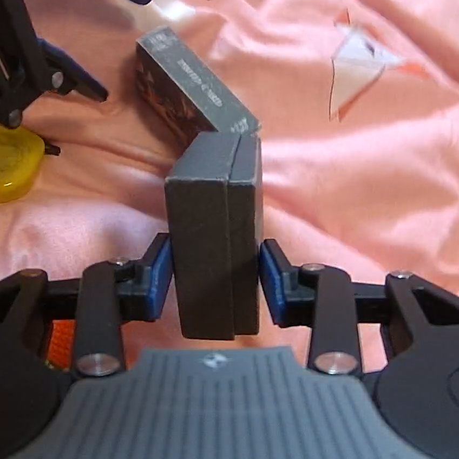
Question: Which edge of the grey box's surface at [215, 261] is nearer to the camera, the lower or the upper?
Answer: upper

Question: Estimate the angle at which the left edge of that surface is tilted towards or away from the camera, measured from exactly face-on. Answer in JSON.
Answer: {"direction": "away", "degrees": 3}

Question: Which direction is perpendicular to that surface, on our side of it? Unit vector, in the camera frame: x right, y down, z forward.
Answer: (-0.02, 0.44, -0.90)

